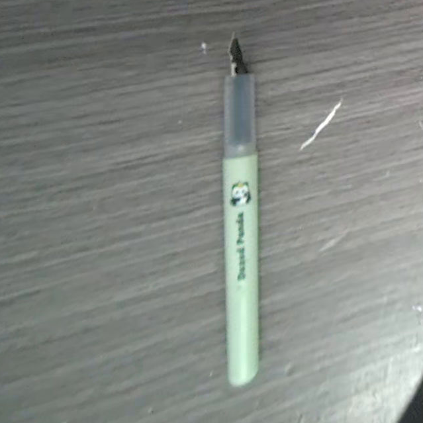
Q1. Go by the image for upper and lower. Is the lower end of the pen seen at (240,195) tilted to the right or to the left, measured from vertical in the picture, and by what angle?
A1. right by 1 degree

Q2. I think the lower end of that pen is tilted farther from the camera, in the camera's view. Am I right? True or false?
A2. true

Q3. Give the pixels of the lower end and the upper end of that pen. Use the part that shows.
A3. (243,385) and (238,36)

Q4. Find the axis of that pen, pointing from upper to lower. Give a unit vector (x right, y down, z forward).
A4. [0.11, 0.98, 0.19]

